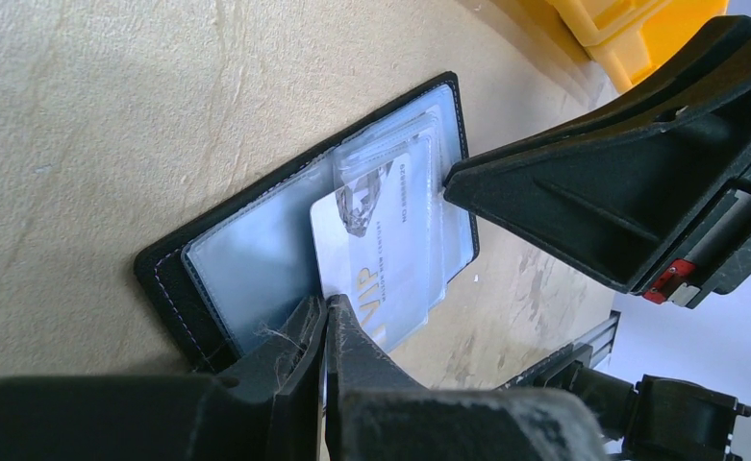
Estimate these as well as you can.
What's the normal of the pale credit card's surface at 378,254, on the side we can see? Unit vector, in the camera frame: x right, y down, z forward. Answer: (0.76, 0.21, -0.61)
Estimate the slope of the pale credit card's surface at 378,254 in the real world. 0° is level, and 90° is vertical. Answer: 1 degree
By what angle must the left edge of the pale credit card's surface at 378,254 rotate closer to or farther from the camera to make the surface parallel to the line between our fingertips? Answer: Turn it 46 degrees farther from the camera
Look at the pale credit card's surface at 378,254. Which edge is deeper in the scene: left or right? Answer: Right
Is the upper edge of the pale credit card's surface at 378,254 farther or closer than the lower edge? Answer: Closer
